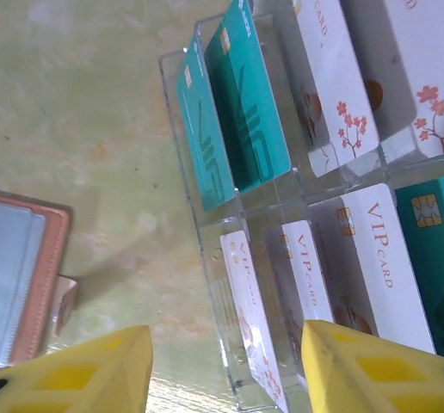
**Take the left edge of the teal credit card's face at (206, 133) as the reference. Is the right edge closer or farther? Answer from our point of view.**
closer

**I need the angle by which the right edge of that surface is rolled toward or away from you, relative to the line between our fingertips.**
66° toward me

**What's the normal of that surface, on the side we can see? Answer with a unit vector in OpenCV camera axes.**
[-0.91, 0.19, -0.36]

